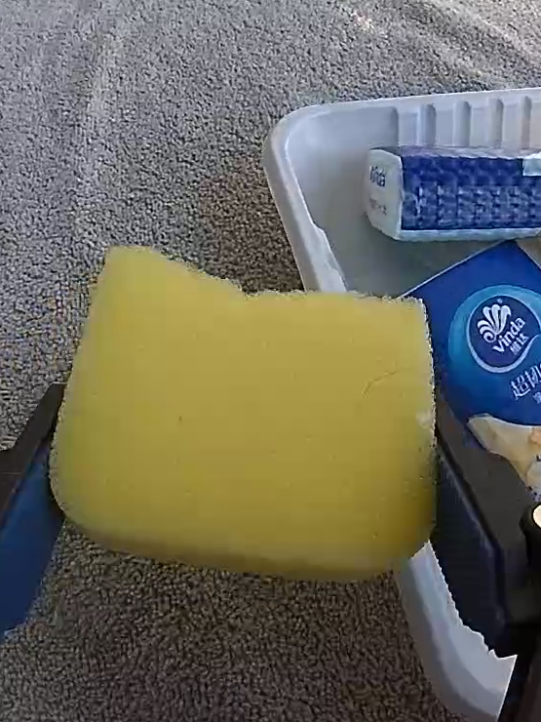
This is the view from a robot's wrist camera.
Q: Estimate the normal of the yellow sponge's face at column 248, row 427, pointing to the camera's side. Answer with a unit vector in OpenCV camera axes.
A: [0.12, -0.43, -0.89]
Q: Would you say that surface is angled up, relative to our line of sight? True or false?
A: True
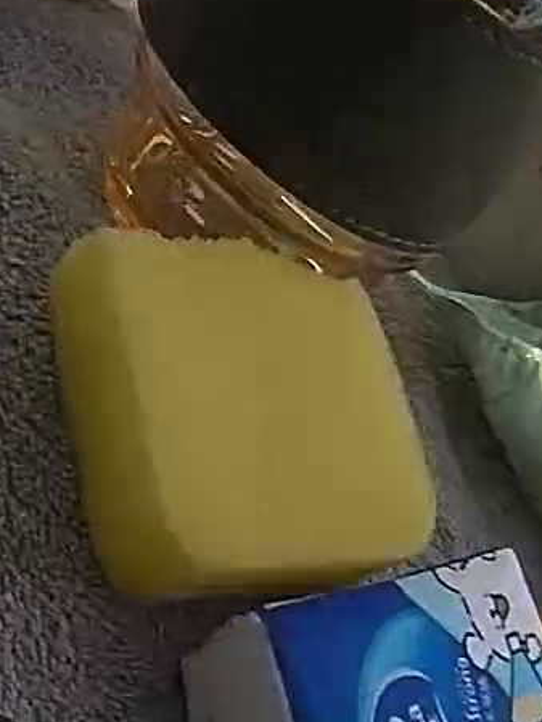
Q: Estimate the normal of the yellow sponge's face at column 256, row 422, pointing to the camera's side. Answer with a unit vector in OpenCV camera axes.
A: [0.59, -0.45, -0.67]
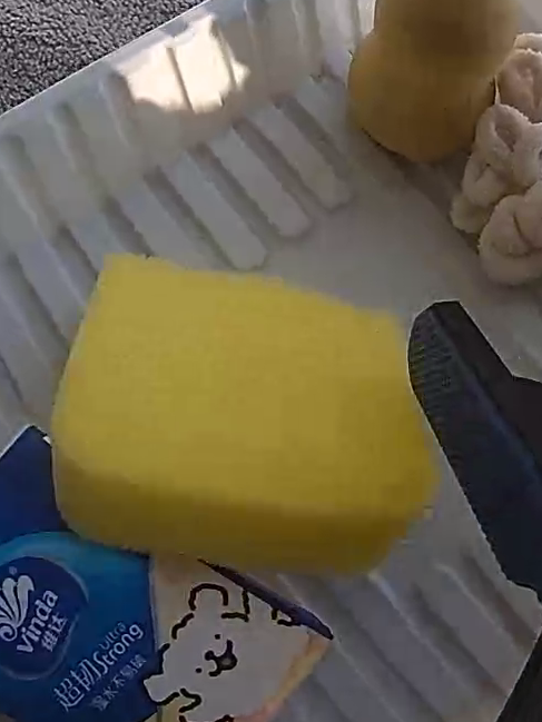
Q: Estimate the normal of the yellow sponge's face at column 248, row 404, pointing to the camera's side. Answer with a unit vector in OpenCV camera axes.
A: [0.21, -0.59, -0.78]
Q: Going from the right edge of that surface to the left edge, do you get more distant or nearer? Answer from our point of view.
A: Nearer
